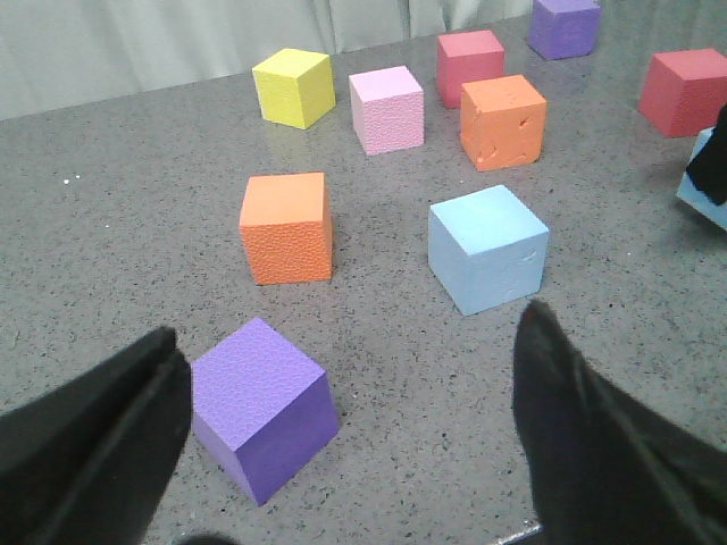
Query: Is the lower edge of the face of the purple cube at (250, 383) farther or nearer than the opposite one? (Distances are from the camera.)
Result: Nearer
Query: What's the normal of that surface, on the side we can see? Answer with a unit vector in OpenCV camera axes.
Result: [-0.08, -0.71, -0.70]
